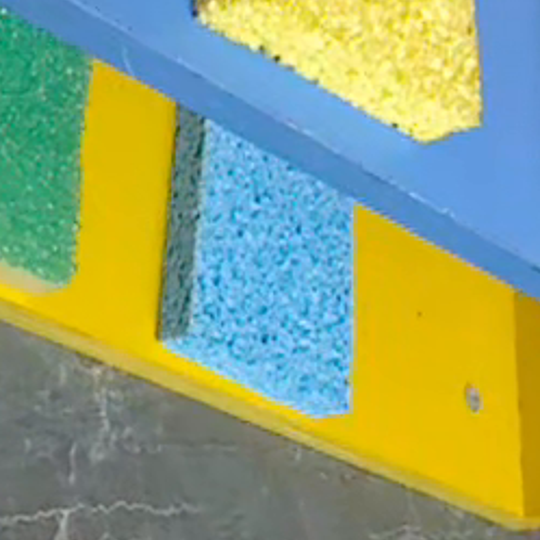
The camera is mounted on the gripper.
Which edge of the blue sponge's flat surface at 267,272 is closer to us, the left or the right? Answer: Left
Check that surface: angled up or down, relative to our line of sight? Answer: Up
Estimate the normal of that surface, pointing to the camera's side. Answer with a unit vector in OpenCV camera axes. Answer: x=0.75, y=-0.21, z=-0.63
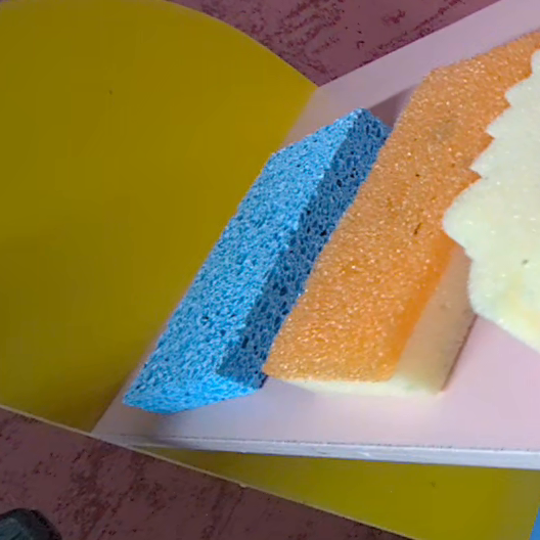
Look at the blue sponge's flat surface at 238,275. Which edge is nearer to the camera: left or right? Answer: Right
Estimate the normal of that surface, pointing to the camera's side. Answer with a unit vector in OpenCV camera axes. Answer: x=-0.81, y=-0.50, z=-0.30
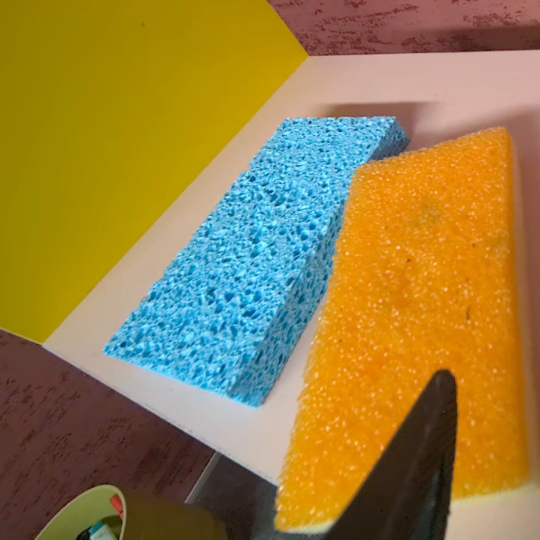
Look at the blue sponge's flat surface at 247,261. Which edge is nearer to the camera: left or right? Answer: Right
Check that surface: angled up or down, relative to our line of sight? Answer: Up
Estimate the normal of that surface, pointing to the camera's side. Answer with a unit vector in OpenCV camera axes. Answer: x=-0.63, y=-0.50, z=-0.59
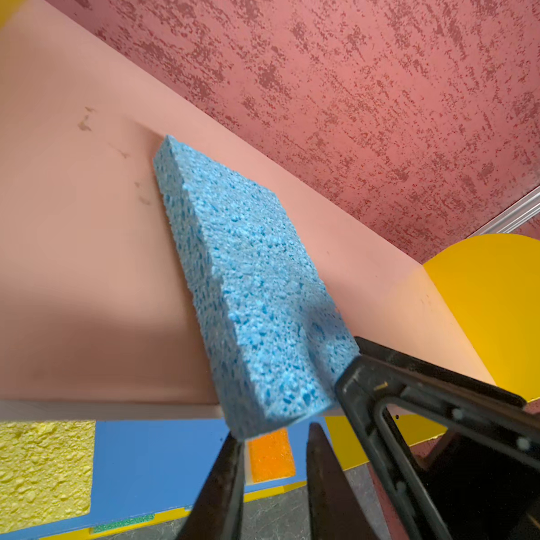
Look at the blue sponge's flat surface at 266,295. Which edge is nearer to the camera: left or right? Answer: Left
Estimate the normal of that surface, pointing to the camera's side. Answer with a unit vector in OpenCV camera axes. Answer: x=0.63, y=-0.59, z=-0.50
